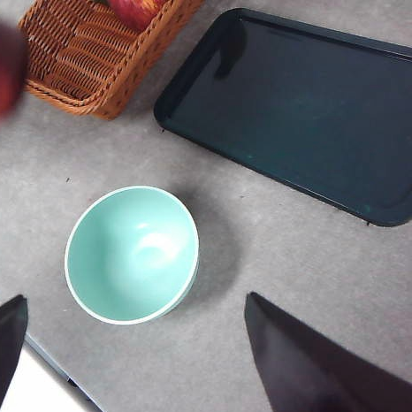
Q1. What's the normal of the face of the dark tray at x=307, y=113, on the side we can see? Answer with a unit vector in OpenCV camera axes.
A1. (-0.21, -0.38, -0.90)

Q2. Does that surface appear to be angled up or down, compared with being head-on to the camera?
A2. Up.

